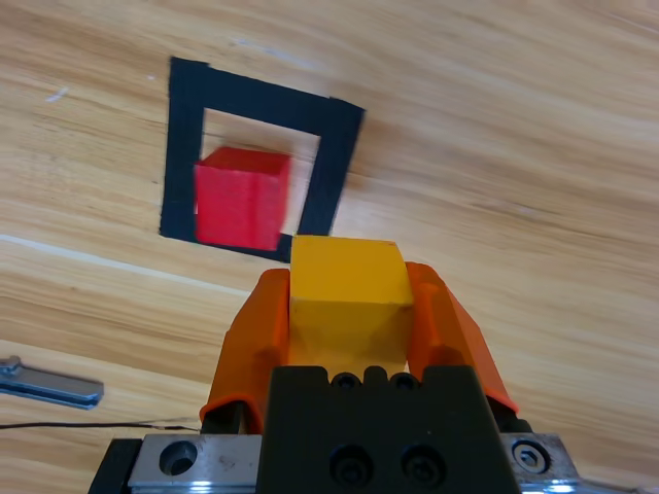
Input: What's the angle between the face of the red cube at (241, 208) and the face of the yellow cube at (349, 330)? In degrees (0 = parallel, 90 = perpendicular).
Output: 3°
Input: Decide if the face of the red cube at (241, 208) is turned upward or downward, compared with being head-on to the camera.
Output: Down
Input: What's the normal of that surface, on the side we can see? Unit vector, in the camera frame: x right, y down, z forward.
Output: [-0.01, 0.51, -0.86]
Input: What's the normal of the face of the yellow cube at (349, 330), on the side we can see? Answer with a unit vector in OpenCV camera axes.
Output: [0.03, 0.49, -0.87]
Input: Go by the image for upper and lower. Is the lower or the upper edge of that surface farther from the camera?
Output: Lower
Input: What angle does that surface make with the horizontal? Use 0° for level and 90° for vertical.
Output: 5°
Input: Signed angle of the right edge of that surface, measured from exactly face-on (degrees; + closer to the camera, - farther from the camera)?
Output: -6
